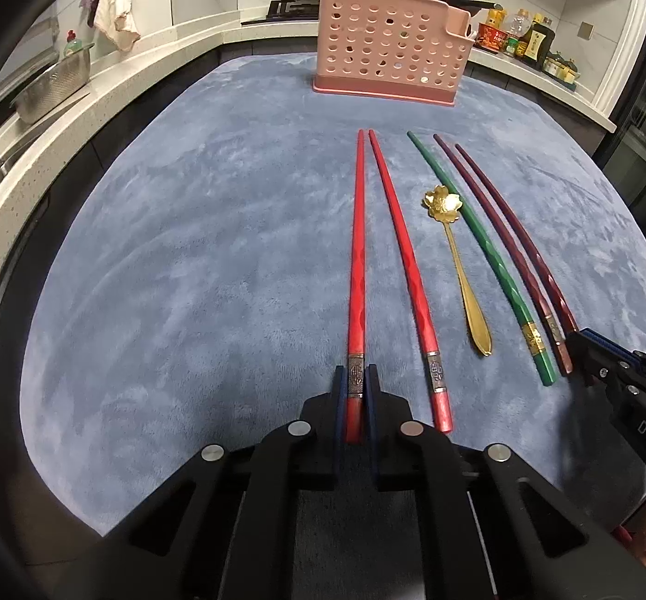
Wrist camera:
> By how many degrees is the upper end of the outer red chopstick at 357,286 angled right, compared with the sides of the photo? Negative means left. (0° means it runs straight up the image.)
1
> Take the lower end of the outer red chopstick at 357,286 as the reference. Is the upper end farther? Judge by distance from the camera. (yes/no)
yes
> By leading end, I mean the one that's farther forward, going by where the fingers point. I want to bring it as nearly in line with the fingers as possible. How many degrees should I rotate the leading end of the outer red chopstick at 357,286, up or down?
turn it 46° down
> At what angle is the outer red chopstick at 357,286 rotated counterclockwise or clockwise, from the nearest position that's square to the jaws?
2° clockwise
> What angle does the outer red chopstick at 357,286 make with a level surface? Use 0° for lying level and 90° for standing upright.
0°
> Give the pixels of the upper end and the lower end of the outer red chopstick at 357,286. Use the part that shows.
361,130 and 353,442
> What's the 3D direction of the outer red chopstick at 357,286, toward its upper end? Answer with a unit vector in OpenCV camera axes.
x=0.08, y=-0.88, z=0.47
